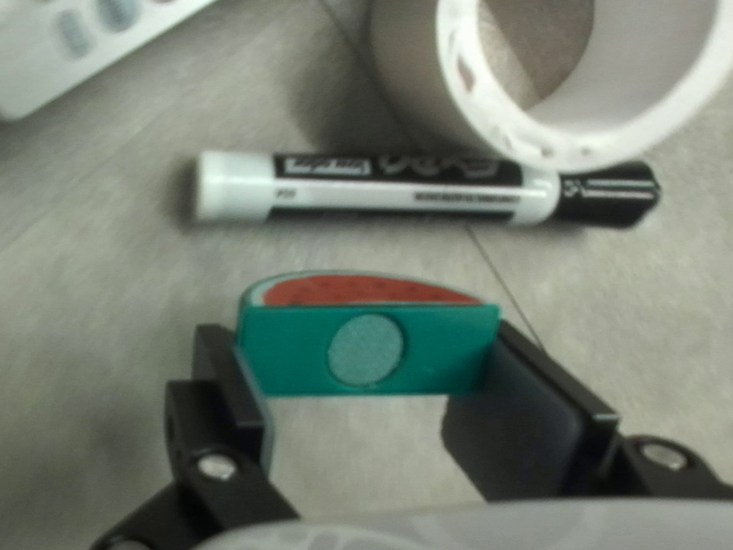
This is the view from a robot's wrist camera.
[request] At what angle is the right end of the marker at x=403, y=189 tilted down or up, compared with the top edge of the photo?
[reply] down by 3 degrees
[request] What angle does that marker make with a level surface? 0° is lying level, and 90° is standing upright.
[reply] 3 degrees
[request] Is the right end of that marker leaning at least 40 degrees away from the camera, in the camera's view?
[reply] no
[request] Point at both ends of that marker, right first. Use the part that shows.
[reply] x=659, y=203 and x=196, y=178
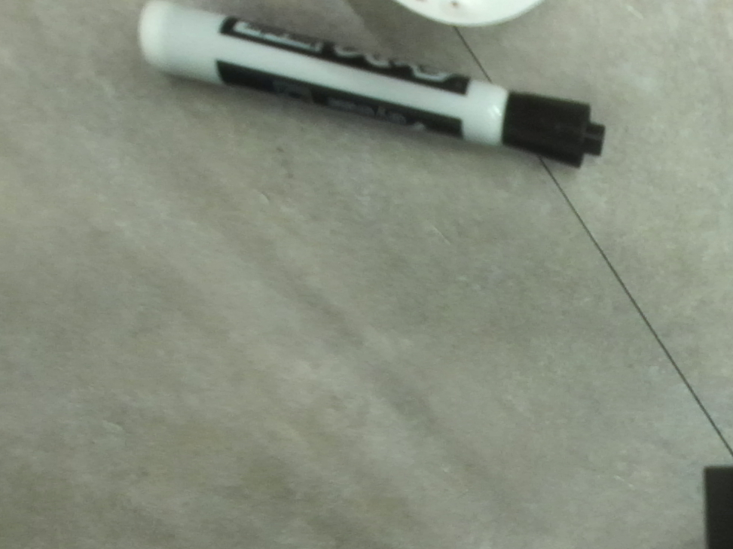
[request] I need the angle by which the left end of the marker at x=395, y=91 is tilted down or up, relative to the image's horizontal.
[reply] up by 14 degrees
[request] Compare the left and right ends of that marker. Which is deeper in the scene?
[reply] the left end
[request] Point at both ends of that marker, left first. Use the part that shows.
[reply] x=138, y=30 and x=602, y=141
